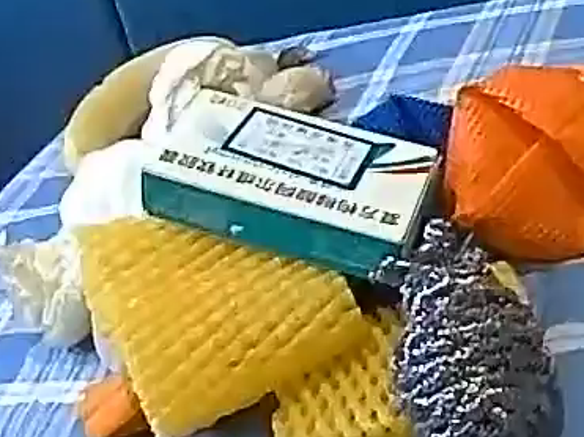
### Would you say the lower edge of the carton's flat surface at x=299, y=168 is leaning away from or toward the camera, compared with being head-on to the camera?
toward

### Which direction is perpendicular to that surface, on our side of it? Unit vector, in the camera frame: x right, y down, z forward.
x=0.04, y=-0.75, z=-0.66

